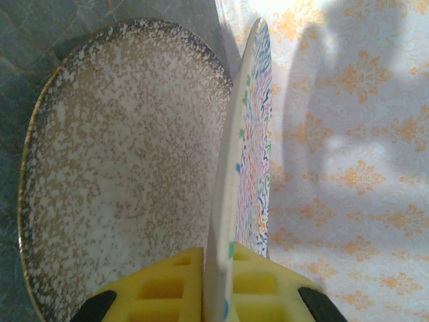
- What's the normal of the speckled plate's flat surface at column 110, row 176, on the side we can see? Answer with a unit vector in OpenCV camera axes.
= (0.89, 0.01, -0.46)
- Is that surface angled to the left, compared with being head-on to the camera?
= no
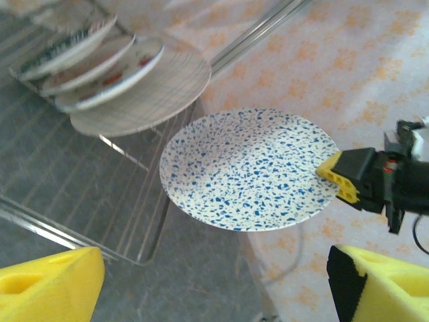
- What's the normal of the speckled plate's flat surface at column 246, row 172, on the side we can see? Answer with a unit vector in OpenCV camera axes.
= (-0.09, -0.74, -0.66)
